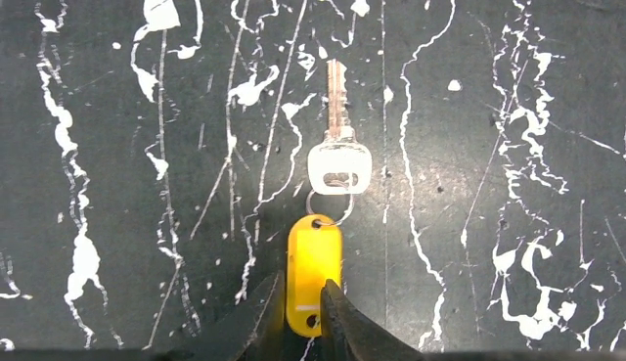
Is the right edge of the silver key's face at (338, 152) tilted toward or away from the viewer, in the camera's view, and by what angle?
away from the viewer by 5 degrees

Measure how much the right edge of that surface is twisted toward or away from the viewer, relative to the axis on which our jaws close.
0 degrees

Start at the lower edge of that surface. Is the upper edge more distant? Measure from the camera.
yes

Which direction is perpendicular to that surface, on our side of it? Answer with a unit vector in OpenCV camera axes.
(0.02, -0.09, -1.00)

